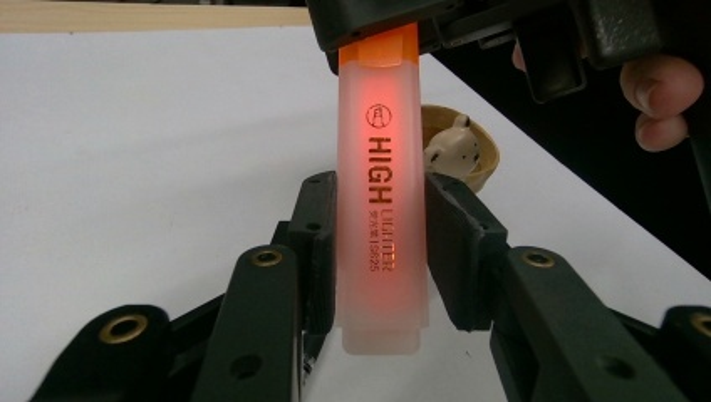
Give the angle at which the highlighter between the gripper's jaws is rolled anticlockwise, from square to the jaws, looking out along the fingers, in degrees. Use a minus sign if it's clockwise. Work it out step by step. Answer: Ends: upper x=379, y=25; lower x=384, y=354
Axis, lower to upper (right, down, forward): (-0.01, -1.00, 0.09)
Fingers: (0.00, -0.32, 0.95)
Result: 1
